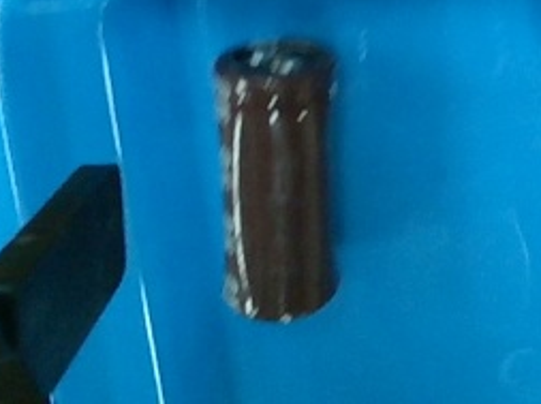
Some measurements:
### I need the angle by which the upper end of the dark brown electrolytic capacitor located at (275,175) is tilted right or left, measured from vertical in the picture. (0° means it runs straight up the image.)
2 degrees left

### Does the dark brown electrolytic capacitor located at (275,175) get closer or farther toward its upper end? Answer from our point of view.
Closer

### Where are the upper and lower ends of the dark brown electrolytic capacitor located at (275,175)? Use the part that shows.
(270,40) and (280,322)

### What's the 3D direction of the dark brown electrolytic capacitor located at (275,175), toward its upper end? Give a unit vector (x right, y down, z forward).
x=-0.06, y=-0.85, z=-0.53

